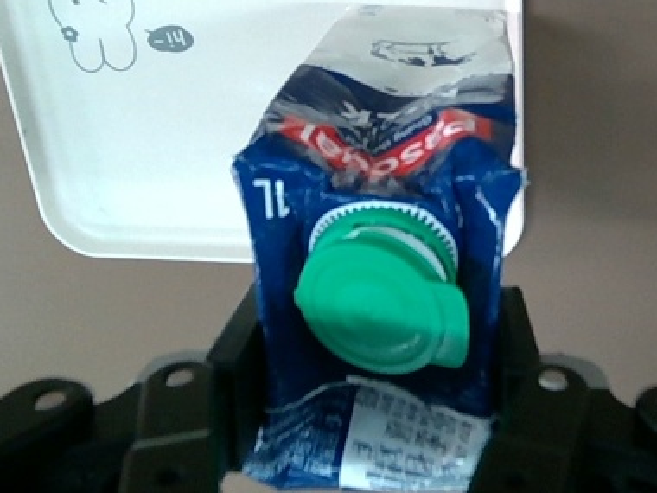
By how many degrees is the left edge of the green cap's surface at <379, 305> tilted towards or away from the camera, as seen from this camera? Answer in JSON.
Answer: {"direction": "away", "degrees": 16}
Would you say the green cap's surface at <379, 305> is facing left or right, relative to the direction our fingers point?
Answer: left
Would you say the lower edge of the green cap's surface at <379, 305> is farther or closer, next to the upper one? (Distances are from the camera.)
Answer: farther
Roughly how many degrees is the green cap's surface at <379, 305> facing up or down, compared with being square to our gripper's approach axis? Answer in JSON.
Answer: {"direction": "down", "degrees": 11}
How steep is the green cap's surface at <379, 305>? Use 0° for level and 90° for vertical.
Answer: 2°
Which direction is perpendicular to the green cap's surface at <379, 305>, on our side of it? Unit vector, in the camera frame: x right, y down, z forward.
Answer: [-0.29, 0.52, -0.81]
